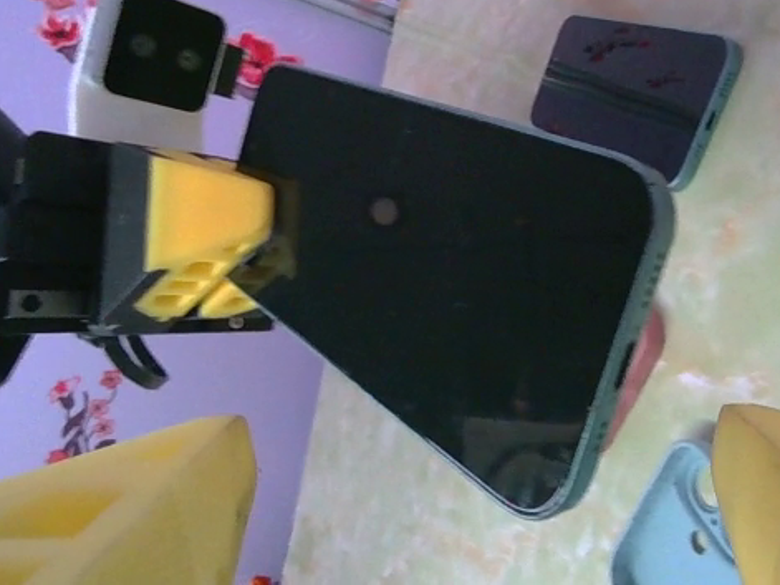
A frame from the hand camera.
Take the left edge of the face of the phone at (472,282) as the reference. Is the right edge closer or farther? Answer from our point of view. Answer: closer
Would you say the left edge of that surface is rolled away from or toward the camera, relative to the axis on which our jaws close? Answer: away
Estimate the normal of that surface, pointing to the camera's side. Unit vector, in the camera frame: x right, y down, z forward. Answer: [-0.74, -0.05, -0.67]
